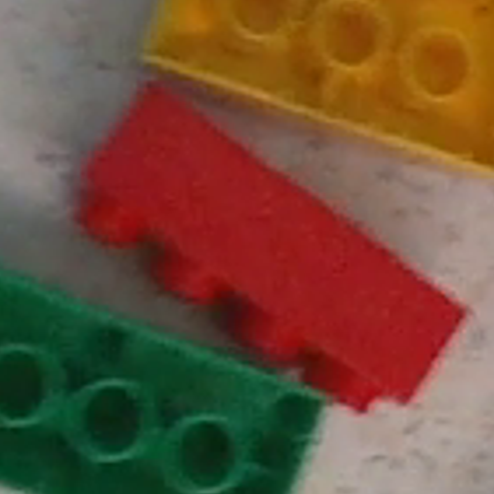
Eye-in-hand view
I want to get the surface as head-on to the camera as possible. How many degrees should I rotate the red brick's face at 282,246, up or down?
0 degrees
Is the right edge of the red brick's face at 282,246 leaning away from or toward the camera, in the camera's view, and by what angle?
10 degrees away
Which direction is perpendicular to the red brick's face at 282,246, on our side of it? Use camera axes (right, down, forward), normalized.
[0.15, 0.00, -0.99]
